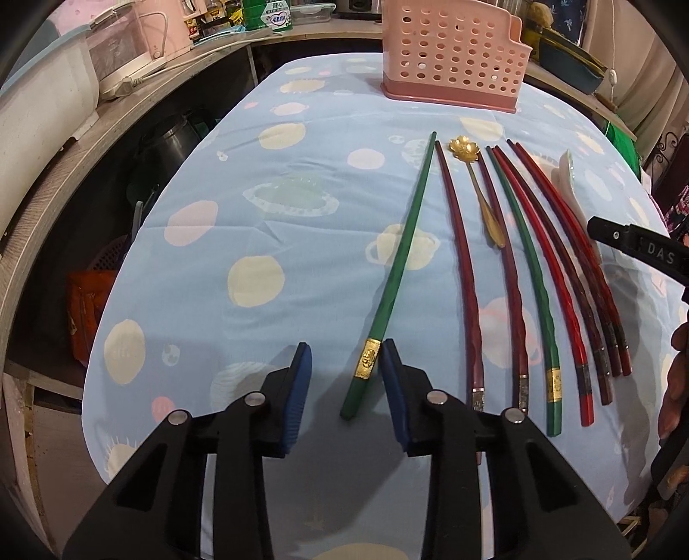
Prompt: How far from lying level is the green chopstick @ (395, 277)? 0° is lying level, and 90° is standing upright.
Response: 0 degrees

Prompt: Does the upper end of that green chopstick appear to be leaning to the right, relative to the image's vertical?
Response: Yes

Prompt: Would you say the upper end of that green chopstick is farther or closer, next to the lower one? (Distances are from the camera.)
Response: Farther

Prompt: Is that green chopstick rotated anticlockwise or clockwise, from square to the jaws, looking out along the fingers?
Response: Clockwise

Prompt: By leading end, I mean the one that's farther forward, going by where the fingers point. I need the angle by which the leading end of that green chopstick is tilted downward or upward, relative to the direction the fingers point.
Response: Upward by 48 degrees

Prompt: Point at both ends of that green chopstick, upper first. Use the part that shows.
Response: (434, 131) and (345, 420)

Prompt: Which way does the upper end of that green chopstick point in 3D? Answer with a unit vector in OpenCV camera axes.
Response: [0.35, -0.83, 0.43]

